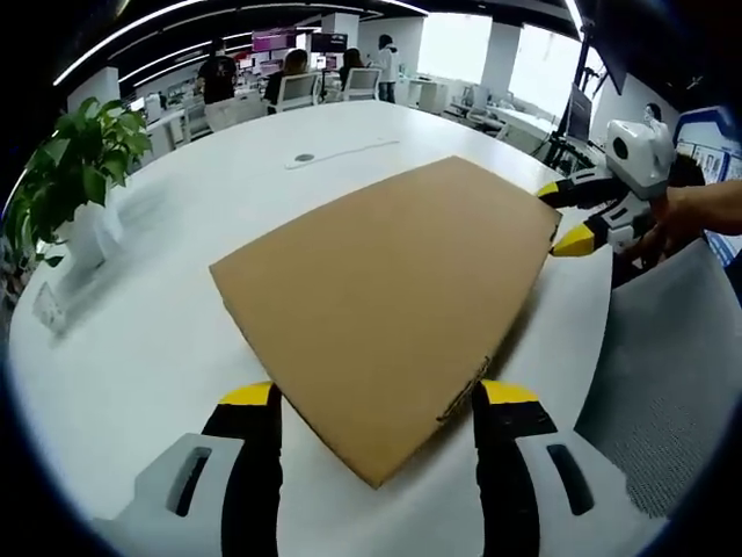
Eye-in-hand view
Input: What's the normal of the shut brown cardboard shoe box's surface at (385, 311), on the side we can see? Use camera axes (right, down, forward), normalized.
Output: [0.05, -0.62, -0.78]
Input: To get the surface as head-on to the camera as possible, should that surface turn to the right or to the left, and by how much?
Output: Turn it to the left by 7 degrees
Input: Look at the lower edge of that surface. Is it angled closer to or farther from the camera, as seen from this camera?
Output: Closer to the camera
